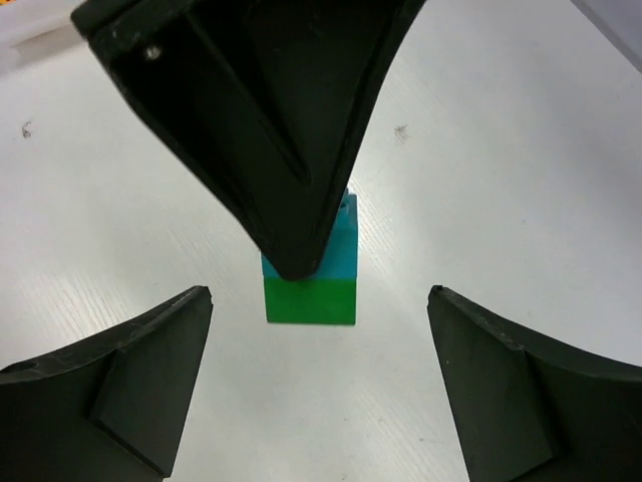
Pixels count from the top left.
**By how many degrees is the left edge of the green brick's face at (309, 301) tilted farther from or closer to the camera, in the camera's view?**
7 degrees farther from the camera.

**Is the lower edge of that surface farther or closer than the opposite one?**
Farther.

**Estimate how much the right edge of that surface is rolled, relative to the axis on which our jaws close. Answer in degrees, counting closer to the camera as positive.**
4

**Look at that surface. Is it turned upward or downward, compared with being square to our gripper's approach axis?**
Upward.

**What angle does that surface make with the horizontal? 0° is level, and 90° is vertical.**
39 degrees.

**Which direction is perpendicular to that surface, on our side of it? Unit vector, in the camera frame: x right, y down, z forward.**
(-0.07, 0.42, -0.91)

